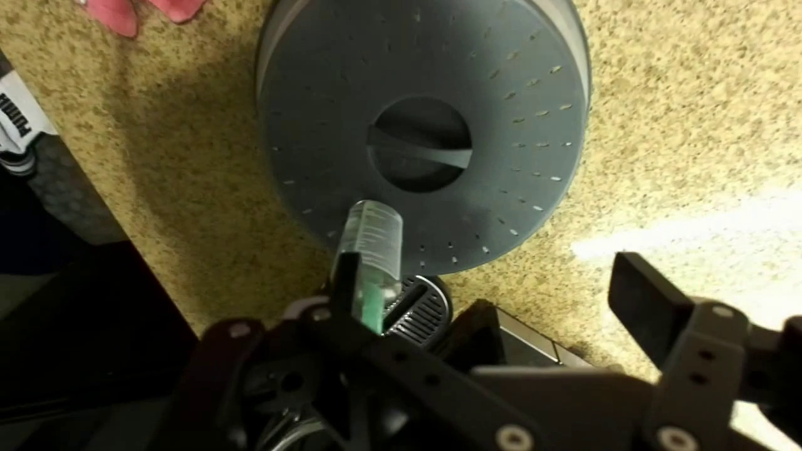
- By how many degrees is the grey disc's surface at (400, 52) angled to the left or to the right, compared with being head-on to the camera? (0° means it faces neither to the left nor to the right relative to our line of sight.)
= to the left by 3 degrees
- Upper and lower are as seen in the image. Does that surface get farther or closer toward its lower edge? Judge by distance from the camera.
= farther
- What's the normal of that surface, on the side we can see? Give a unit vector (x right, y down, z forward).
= [-0.05, 0.50, -0.87]
